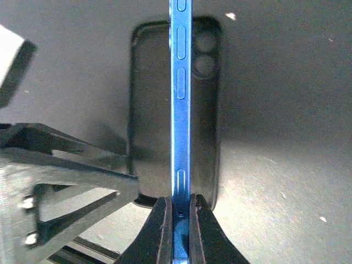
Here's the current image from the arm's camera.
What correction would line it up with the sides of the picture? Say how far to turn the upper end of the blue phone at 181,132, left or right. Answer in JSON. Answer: {"turn": "right", "degrees": 1}
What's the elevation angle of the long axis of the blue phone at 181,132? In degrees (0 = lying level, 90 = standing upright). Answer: 2°.
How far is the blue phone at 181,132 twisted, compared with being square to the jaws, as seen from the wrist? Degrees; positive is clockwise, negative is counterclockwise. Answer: 0
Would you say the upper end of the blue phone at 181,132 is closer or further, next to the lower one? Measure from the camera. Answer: Closer.
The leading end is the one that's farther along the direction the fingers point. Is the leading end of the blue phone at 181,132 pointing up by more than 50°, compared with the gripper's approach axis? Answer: Yes.
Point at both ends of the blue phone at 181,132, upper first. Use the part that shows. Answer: 180,0 and 182,263
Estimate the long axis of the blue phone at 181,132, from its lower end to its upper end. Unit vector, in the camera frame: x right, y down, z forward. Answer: (-0.01, -0.99, -0.14)
